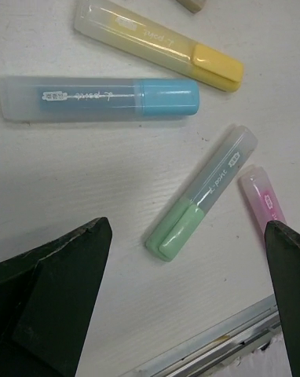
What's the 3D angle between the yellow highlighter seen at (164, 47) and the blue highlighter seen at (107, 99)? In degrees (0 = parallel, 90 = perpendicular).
20 degrees.

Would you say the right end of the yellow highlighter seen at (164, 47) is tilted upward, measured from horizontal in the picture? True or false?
False.

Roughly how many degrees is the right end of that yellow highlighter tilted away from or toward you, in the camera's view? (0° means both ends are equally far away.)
Away from me by 12 degrees.

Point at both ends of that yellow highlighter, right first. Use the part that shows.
(241, 81) and (77, 8)

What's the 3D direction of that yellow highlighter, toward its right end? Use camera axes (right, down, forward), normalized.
[0.94, 0.23, 0.27]

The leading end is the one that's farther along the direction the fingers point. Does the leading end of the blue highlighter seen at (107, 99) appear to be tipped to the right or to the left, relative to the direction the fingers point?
To the right.

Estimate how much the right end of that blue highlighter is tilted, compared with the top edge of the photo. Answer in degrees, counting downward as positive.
0

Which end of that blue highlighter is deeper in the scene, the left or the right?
The right end.

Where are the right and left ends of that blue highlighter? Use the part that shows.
(199, 100) and (0, 100)

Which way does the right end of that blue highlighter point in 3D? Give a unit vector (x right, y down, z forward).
[0.96, -0.11, 0.25]

